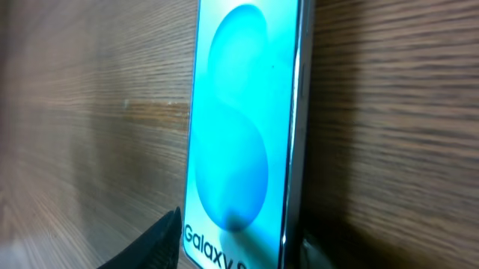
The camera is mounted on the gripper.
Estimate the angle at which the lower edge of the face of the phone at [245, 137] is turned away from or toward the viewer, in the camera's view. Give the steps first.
Normal (right, down, forward): (-0.72, -0.03, -0.70)
Result: 1 degree toward
